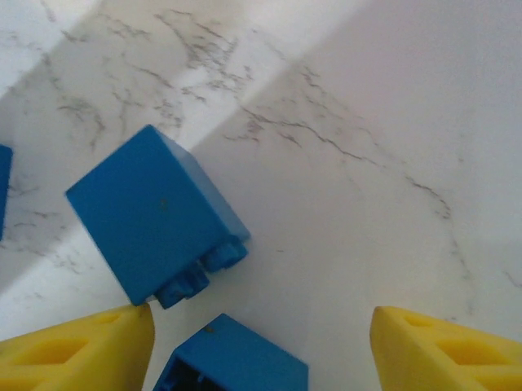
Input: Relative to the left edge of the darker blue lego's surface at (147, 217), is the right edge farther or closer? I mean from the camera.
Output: closer
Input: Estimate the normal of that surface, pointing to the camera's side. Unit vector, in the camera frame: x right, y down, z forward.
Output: [-0.15, -0.15, -0.98]
